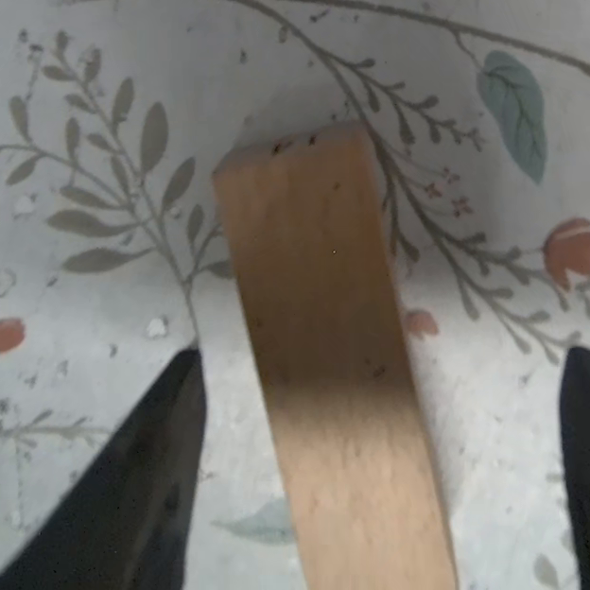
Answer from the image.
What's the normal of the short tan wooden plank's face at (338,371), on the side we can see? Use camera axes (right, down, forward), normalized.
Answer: [-0.11, 0.45, -0.89]
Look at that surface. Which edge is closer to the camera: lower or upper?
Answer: upper
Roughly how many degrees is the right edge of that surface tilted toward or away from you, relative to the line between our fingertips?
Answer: 0°
